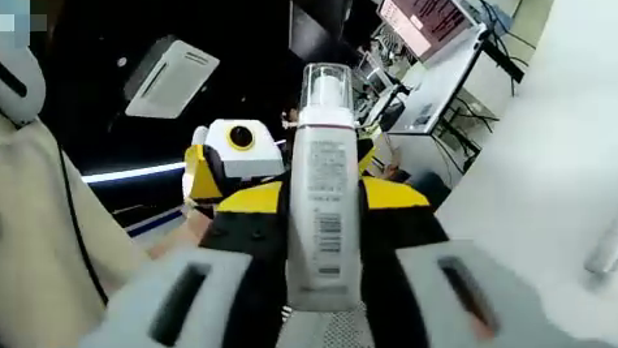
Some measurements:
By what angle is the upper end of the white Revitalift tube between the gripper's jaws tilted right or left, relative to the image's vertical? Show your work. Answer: Ends: upper [325, 64]; lower [322, 311]
Result: 1 degree right.
